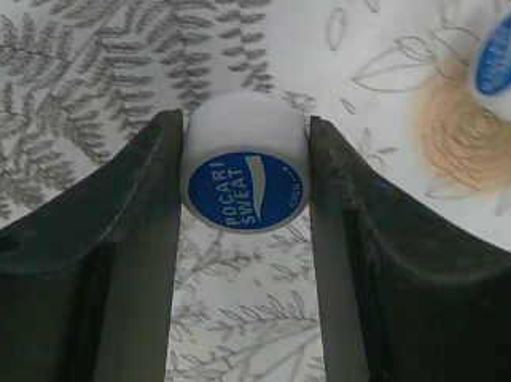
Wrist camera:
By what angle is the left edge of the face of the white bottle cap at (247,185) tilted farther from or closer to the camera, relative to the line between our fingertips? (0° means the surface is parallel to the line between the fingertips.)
0 deg

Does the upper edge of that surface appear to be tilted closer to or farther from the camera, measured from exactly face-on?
closer

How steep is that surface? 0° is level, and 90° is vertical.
20 deg

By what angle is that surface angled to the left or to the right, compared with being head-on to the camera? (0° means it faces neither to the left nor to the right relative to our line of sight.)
left by 1 deg

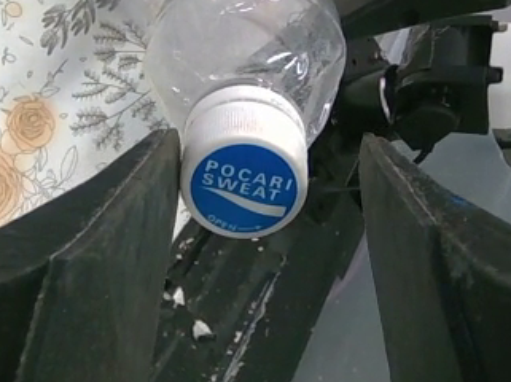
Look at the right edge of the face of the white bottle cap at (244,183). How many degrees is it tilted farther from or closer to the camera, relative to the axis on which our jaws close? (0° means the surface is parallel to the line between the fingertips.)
0 deg

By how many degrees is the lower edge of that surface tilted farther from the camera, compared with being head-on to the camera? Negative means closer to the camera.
33

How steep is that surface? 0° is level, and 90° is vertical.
60 deg

